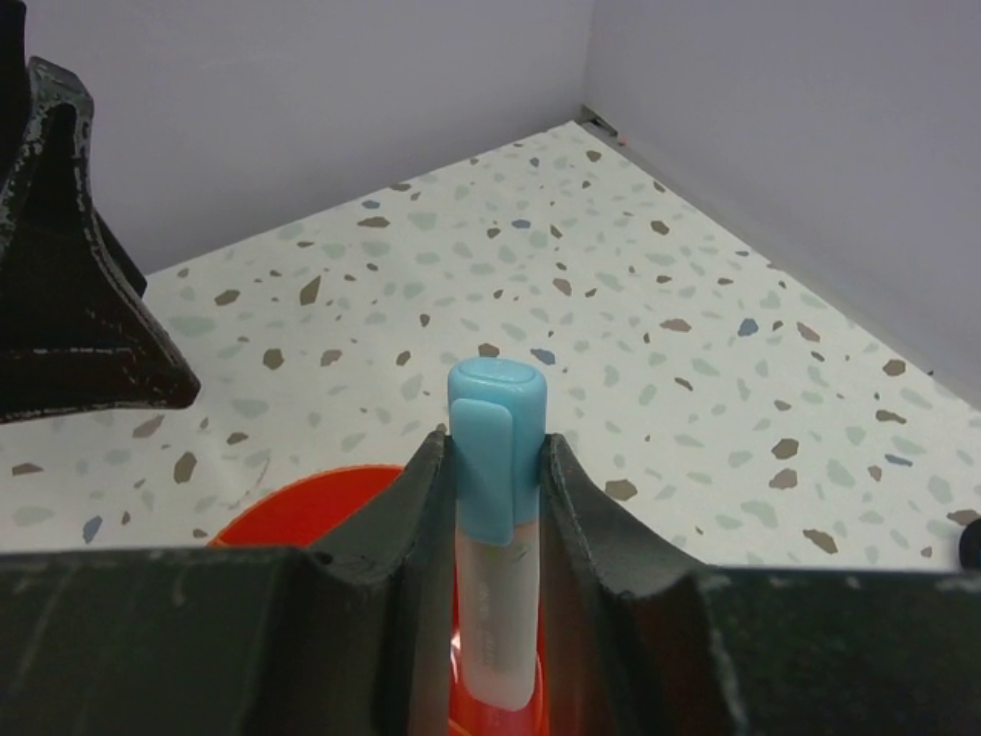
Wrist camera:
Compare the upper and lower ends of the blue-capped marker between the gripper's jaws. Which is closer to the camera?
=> The upper end.
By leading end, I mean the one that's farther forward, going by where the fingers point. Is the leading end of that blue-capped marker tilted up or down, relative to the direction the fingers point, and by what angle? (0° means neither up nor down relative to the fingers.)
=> Up by 70°.
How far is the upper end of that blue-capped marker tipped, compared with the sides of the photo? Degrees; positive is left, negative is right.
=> 0
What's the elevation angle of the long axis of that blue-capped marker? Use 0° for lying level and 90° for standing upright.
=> 69°.
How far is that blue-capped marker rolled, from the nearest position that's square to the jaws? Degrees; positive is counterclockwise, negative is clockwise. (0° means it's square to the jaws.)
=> 0
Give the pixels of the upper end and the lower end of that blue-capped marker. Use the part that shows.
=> x=495, y=357 and x=496, y=709
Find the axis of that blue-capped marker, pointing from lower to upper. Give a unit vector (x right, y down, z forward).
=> x=-0.01, y=-0.87, z=-0.50
